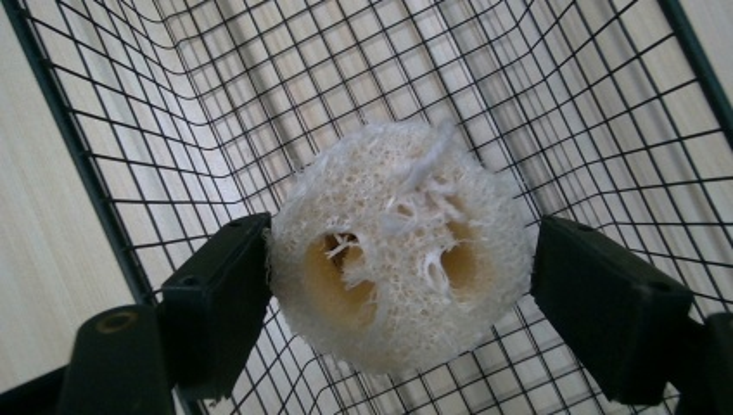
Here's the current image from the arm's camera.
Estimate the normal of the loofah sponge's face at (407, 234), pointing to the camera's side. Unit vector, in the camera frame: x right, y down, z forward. [-0.06, 0.27, -0.96]
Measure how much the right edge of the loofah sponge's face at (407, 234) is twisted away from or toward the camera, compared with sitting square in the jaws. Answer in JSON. {"direction": "toward", "degrees": 4}
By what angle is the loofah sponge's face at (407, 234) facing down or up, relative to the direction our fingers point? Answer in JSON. {"direction": "up", "degrees": 2}
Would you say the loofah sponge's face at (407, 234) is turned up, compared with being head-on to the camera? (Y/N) N
